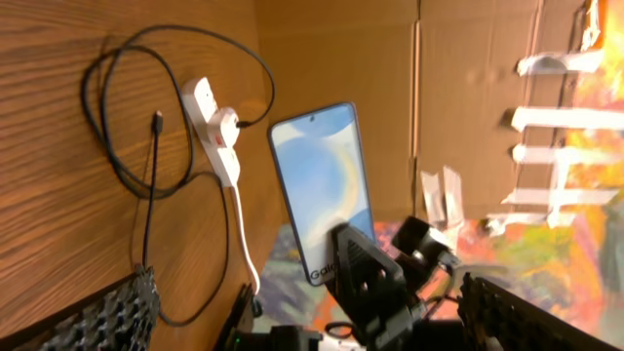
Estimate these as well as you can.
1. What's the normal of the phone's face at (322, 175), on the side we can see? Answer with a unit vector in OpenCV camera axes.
(0.40, 0.14, -0.91)
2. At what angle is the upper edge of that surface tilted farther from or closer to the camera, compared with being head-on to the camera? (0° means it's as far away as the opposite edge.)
9 deg closer
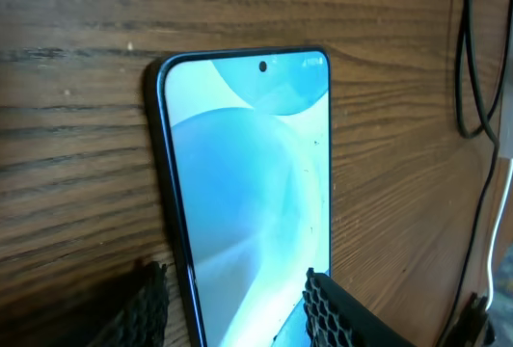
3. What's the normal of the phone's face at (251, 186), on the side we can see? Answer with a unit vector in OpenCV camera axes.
(0.69, 0.15, -0.71)
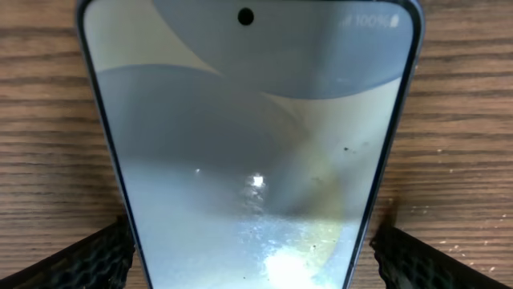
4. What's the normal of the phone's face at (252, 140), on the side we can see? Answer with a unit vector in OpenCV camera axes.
(-0.01, 0.45, -0.89)
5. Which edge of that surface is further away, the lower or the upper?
lower
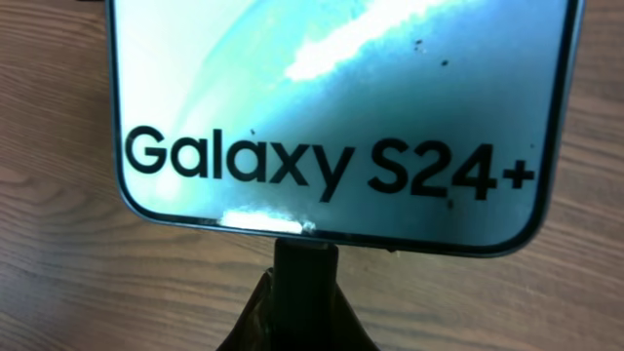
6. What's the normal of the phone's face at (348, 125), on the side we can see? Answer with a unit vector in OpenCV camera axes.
(-0.14, 0.18, -0.97)
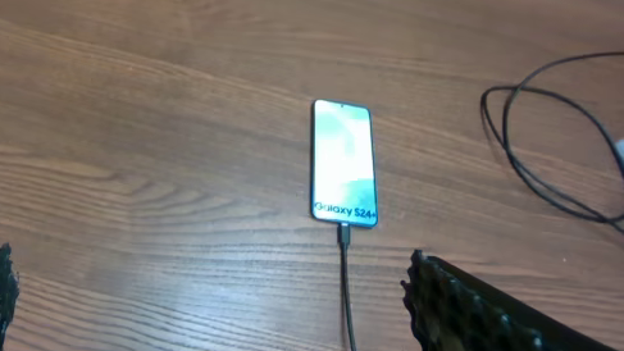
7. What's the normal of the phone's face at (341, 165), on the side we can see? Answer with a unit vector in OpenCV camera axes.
(0.32, -0.39, -0.86)
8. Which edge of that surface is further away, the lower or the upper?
upper
